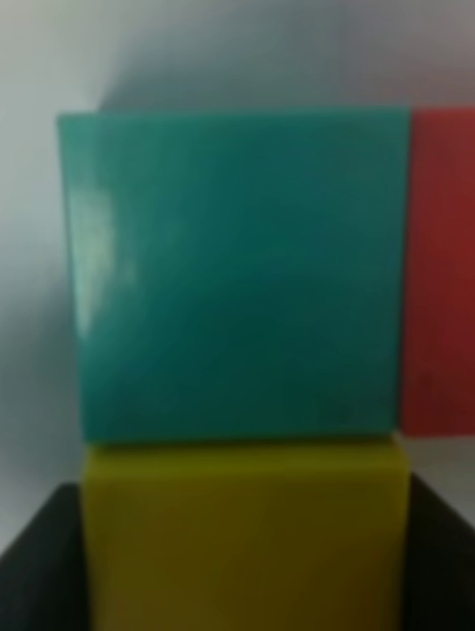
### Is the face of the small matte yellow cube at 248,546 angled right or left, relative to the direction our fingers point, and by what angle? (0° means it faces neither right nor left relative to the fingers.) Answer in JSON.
{"direction": "none", "degrees": 0}

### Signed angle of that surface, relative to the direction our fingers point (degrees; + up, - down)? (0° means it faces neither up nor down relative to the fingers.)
8

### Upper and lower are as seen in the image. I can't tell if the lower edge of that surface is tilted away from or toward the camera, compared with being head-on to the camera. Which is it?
away

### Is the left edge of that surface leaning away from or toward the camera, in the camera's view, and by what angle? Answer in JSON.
{"direction": "toward", "degrees": 5}

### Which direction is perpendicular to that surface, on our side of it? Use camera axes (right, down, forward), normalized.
[0.07, 0.25, -0.97]

